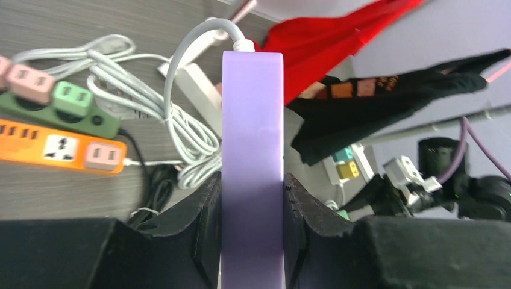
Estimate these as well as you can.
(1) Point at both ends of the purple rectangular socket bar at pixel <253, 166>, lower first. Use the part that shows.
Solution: <252, 288> and <254, 51>
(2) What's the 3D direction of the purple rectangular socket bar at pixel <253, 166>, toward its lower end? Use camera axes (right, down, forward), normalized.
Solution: (-0.01, 1.00, -0.03)
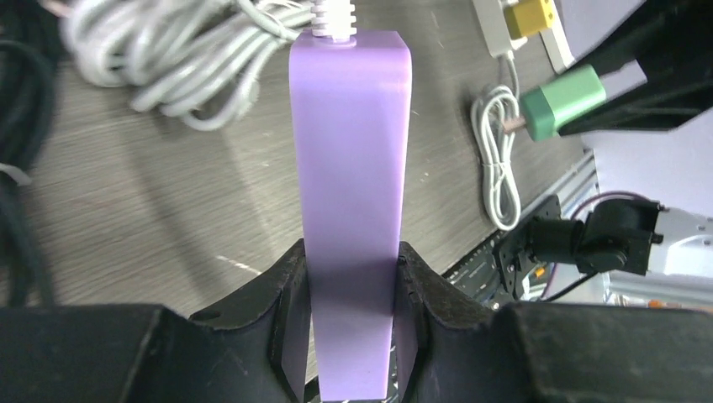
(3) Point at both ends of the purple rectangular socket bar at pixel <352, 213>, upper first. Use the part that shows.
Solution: <350, 30> and <354, 399>
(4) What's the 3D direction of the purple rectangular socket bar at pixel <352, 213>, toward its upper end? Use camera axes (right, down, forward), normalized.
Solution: (0.00, -0.86, -0.52)
